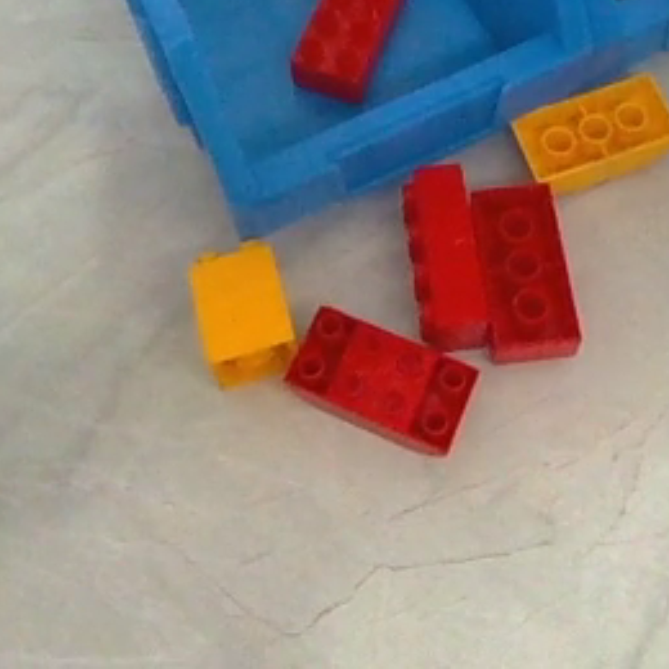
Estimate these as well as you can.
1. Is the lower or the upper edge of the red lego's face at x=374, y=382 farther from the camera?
the upper edge
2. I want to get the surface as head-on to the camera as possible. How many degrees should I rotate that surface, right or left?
turn it right by 4°
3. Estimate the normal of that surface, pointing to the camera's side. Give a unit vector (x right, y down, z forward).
(-0.10, -0.23, -0.97)
